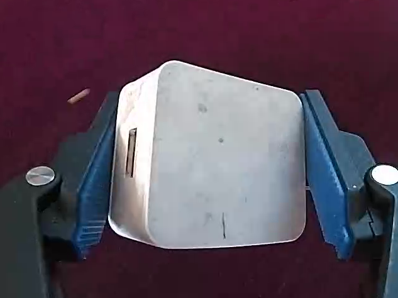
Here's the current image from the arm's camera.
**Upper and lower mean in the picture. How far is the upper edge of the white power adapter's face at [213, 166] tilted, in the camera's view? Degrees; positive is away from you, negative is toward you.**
3

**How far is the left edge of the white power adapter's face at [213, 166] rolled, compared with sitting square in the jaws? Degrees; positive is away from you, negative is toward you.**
-30

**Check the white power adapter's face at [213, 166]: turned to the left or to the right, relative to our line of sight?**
Right.

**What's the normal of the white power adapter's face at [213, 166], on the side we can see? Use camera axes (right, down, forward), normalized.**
[0.48, -0.08, -0.87]

